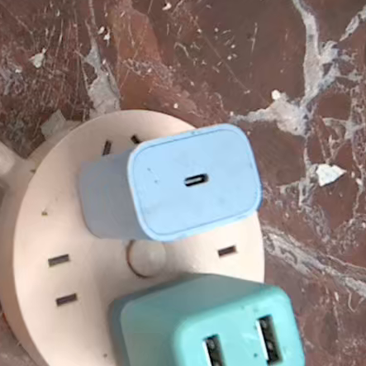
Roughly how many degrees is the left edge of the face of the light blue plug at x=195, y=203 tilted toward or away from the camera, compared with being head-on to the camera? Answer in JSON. {"direction": "toward", "degrees": 33}
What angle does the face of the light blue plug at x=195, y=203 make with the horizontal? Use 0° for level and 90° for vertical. 1°
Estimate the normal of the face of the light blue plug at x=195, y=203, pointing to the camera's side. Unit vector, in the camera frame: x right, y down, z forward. (0.52, -0.09, -0.85)
